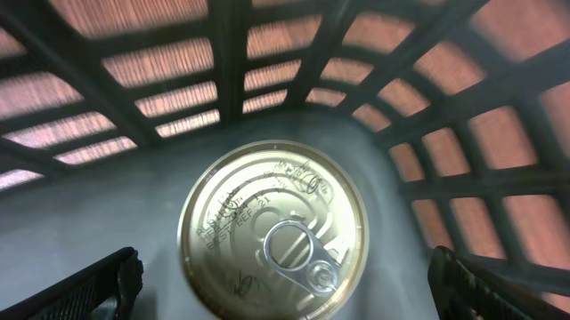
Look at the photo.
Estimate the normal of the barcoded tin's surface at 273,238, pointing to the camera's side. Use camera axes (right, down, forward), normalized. (0.19, -0.16, -0.97)
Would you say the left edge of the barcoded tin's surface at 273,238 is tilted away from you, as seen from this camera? nope
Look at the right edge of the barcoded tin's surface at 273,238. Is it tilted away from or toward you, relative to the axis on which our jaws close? away from me
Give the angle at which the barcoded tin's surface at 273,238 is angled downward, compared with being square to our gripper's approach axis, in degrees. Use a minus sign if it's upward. -35
